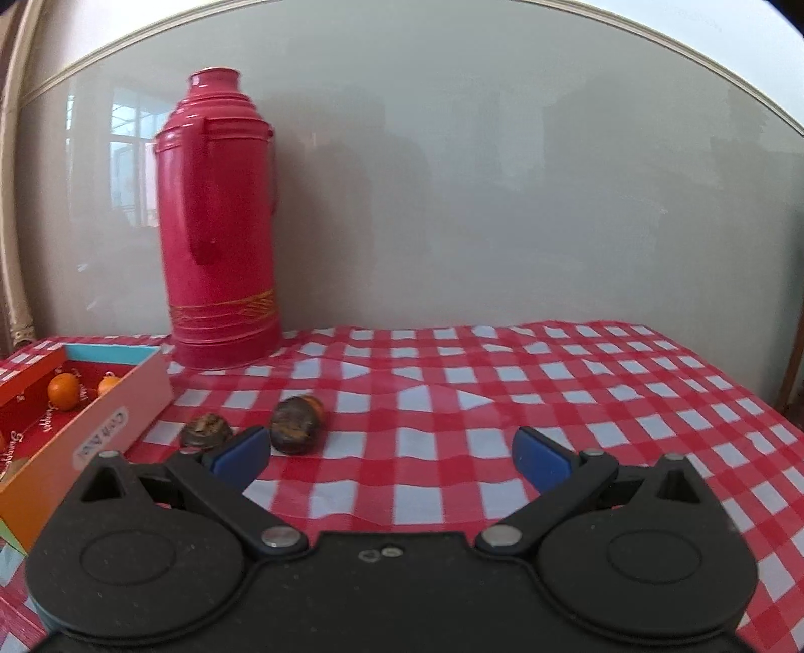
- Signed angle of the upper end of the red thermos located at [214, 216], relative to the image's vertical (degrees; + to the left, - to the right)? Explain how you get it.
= Ends: upper [216, 67]; lower [231, 366]
Result: 3
